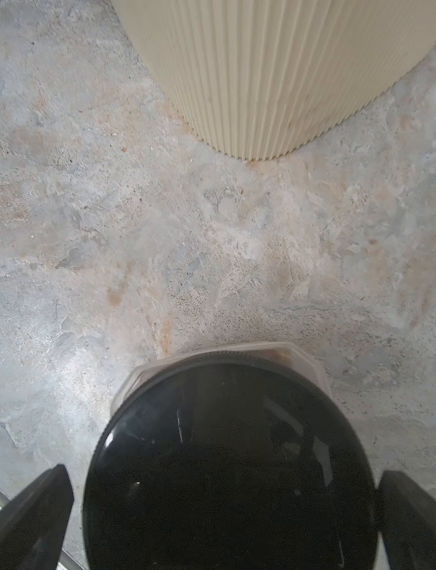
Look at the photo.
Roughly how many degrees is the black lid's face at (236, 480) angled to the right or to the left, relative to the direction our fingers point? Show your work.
Normal (right, down, forward): x=-0.06, y=-0.06, z=-1.00
Fingers: x=0.02, y=-0.40, z=0.92
Result: 3 deg to the left

